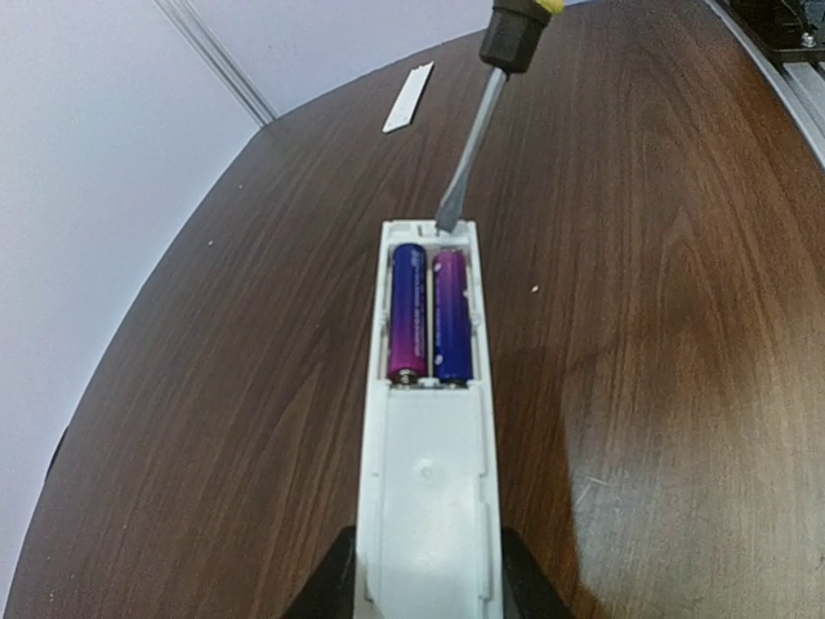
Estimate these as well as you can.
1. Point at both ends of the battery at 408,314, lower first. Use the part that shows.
406,383 and 409,244
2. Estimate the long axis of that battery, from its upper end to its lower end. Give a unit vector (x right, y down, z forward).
[-0.01, 0.78, -0.63]
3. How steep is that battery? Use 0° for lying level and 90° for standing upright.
2 degrees
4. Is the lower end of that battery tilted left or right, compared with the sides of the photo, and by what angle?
1 degree left
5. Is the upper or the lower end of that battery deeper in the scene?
Upper
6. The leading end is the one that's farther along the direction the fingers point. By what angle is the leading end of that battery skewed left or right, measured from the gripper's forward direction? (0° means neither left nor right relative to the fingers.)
1 degree left
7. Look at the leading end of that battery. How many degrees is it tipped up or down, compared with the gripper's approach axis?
28 degrees up
